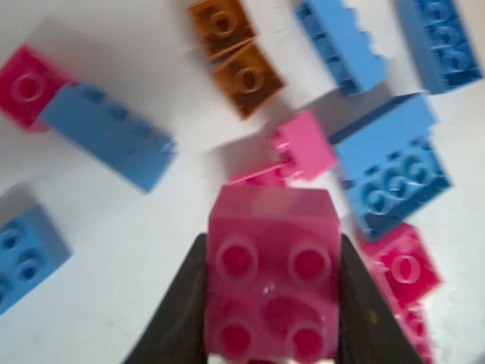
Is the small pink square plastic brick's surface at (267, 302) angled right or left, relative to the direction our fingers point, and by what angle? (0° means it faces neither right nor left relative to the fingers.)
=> 0°.
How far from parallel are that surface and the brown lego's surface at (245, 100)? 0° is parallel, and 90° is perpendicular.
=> 9°.
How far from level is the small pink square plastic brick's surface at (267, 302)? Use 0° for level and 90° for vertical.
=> 9°.
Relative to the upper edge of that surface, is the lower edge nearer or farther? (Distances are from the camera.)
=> Farther.
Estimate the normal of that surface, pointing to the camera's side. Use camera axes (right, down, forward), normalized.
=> x=-0.07, y=0.15, z=-0.99
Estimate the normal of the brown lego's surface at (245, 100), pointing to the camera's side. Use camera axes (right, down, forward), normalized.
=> x=0.08, y=0.14, z=-0.99
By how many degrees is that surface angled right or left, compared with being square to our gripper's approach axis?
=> Right by 11°.
